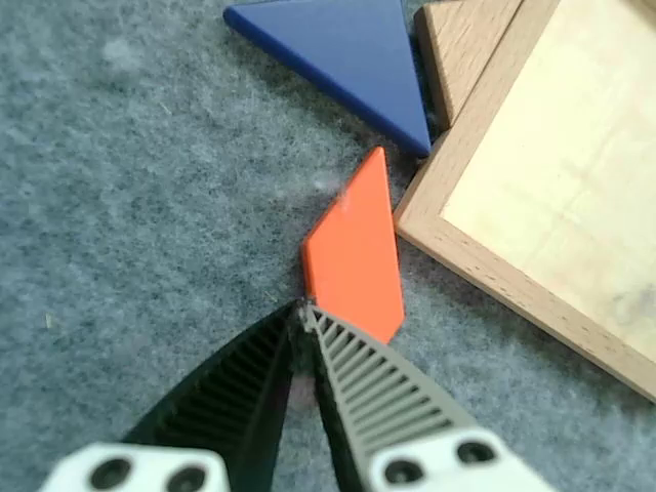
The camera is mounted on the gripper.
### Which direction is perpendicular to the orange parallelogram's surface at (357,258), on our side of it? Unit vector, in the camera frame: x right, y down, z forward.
[0.26, 0.03, -0.96]

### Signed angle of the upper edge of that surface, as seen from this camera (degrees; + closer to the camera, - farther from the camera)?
3

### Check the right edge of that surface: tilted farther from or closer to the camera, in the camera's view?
farther

